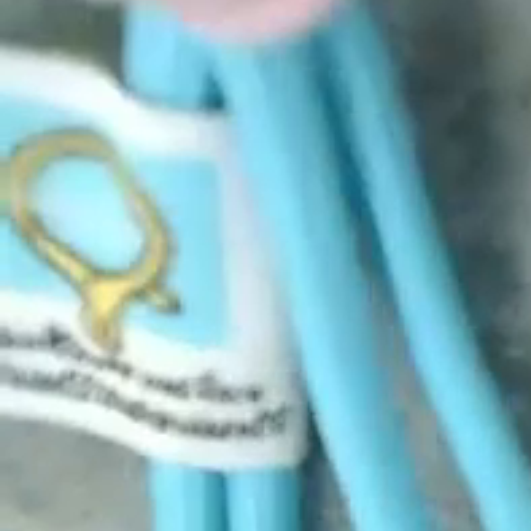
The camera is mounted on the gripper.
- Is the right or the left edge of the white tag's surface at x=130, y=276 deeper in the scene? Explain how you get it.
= Normal (right, down, forward): x=-0.43, y=0.23, z=-0.87
Result: Left.
